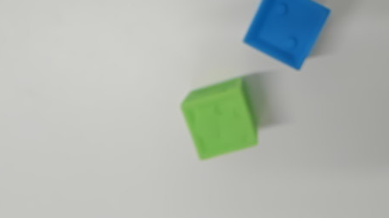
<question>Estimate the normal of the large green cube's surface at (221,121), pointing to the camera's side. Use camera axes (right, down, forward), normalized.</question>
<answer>[-0.16, 0.23, -0.96]</answer>
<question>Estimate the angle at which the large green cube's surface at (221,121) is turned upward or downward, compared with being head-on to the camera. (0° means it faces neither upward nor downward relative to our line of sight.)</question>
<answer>15 degrees downward.</answer>
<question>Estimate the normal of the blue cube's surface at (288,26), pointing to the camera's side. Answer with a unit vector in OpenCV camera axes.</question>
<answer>[-0.20, 0.21, -0.96]</answer>
